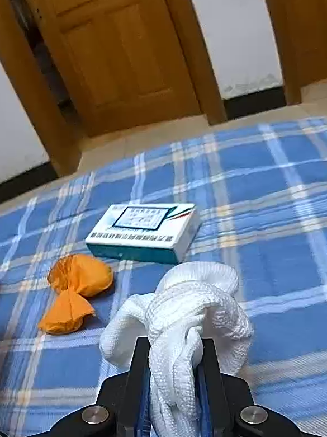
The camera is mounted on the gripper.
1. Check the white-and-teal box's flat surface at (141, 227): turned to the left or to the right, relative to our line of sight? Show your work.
Normal (right, down, forward): [-0.33, -0.75, -0.58]
Result: Left.
